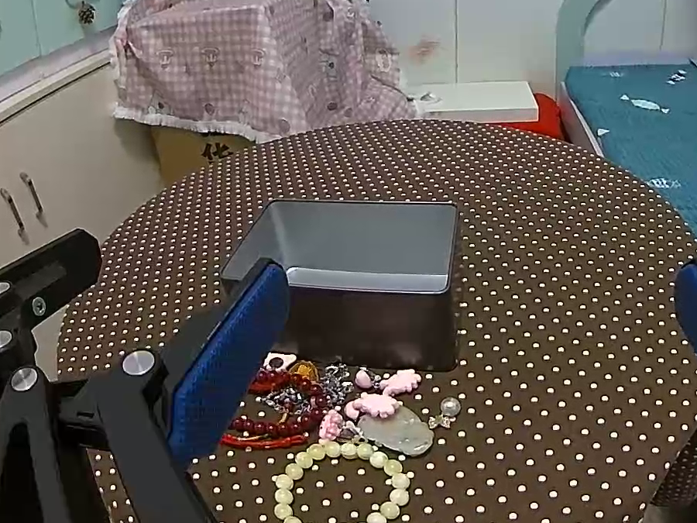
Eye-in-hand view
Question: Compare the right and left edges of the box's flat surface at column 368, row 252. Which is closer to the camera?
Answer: Right.

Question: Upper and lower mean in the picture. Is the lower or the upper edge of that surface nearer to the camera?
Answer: Lower.

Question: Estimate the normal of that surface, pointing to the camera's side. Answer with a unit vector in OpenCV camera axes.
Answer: x=-0.16, y=-0.79, z=-0.60

